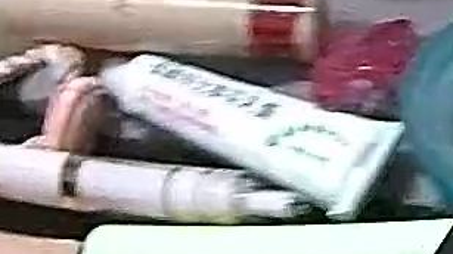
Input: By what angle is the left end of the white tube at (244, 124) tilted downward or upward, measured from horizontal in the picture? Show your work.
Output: Ends: left (103, 63); right (390, 178)
Result: Upward by 22°.
